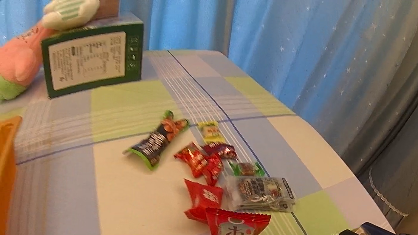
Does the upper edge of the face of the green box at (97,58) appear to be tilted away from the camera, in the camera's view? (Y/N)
N
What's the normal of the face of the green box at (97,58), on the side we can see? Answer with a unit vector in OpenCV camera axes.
[0.41, 0.50, -0.76]
